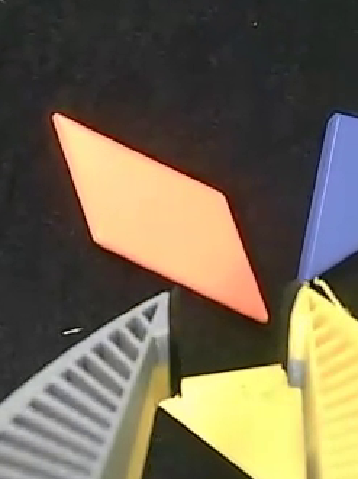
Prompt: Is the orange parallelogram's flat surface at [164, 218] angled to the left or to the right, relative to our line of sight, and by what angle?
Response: Right by 1 degree.

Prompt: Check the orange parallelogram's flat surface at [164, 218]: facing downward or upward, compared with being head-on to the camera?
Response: Up.

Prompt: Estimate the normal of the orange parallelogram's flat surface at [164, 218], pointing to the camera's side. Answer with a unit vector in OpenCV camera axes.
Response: x=0.04, y=-0.13, z=-0.99

